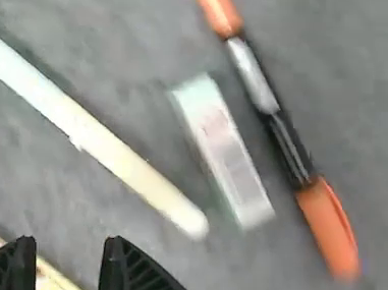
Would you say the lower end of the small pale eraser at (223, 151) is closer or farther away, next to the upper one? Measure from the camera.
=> farther away
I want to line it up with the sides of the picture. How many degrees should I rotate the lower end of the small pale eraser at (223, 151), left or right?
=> turn it left by 28 degrees
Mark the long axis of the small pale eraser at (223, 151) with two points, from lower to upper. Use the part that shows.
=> (261, 223) and (187, 82)
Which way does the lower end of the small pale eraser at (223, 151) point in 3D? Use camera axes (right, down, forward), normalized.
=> (0.46, 0.86, 0.21)
